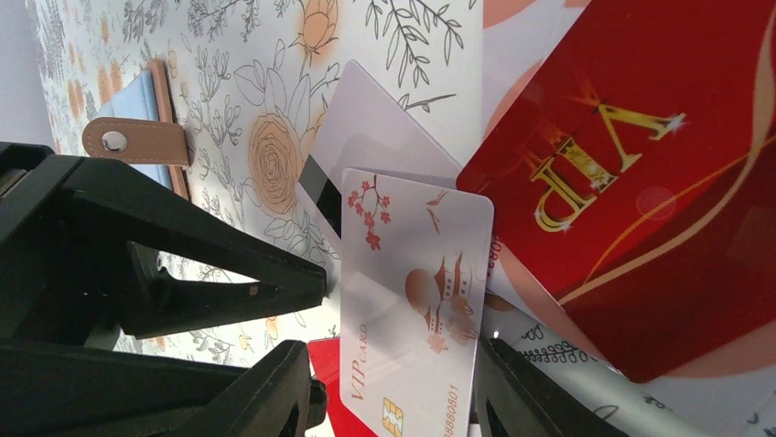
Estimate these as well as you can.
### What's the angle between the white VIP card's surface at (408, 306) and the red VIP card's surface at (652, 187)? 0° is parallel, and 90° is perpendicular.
2°.

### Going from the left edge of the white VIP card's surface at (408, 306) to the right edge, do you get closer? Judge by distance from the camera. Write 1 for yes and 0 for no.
1

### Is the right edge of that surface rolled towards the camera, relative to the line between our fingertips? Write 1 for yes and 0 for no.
1

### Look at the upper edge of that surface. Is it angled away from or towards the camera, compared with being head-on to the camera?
Towards the camera.

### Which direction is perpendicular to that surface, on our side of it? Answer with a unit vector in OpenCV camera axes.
(-0.71, 0.14, -0.69)

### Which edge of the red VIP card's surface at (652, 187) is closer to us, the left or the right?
The right edge.

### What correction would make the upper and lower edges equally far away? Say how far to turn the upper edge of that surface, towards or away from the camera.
Turn it away from the camera by 6°.

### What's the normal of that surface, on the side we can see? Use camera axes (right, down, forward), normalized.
(-0.70, 0.16, -0.70)

